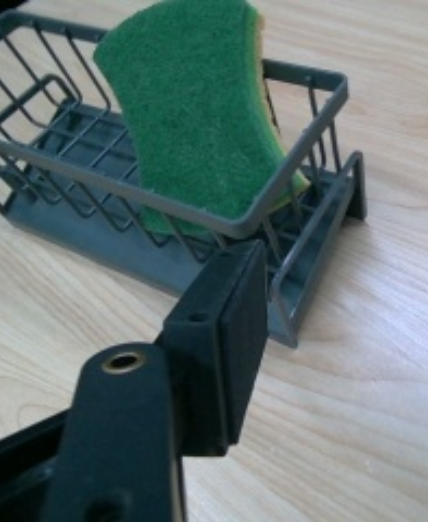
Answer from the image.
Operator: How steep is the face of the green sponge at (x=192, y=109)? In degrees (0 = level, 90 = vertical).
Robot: 41 degrees
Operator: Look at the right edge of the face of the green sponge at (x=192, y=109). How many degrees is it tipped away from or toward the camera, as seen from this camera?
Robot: 30 degrees toward
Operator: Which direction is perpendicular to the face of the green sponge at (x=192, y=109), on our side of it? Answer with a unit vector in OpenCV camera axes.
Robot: (-0.46, 0.12, -0.88)
